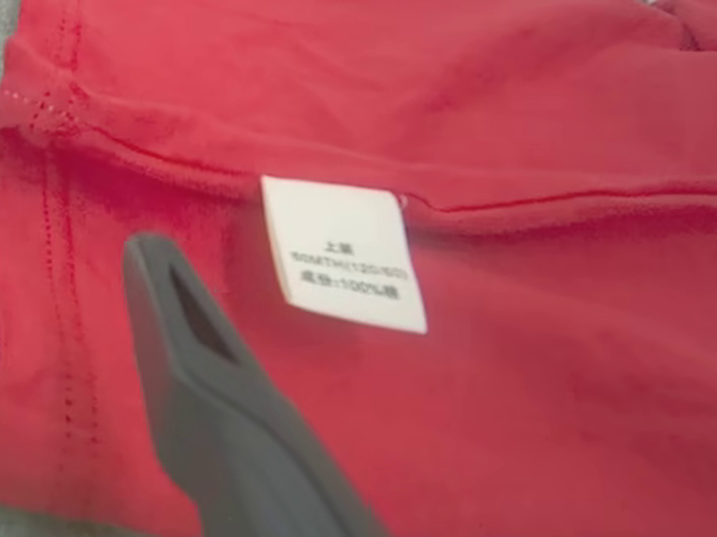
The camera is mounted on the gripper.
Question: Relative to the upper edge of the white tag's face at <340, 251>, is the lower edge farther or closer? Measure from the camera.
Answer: closer

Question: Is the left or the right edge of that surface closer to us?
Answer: the left edge

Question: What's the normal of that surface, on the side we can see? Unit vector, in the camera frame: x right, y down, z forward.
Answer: [0.46, -0.63, -0.62]

